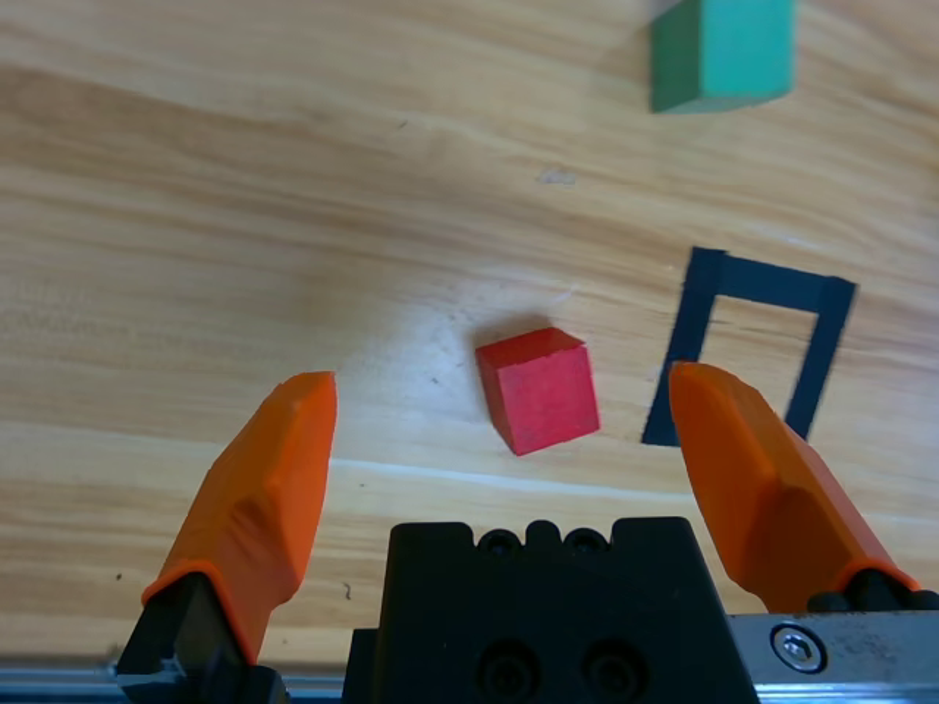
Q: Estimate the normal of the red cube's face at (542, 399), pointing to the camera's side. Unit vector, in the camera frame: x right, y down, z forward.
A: x=0.19, y=0.22, z=-0.96
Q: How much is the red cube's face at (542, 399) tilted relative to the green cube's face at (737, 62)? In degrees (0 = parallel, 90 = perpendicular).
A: 0°
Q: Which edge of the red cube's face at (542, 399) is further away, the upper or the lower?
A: lower
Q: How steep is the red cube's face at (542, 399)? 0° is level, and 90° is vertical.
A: 1°
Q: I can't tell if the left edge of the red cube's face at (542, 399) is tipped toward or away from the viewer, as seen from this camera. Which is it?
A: toward
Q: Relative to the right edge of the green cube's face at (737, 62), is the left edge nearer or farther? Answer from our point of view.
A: nearer
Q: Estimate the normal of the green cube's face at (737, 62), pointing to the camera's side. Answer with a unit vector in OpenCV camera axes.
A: x=0.18, y=0.22, z=-0.96
